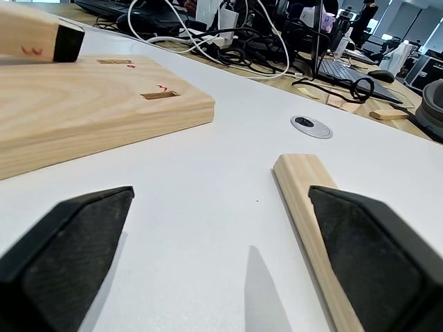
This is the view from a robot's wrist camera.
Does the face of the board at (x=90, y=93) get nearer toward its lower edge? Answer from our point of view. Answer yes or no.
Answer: Yes
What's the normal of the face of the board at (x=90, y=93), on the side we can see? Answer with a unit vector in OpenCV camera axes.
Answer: x=0.24, y=-0.75, z=-0.61
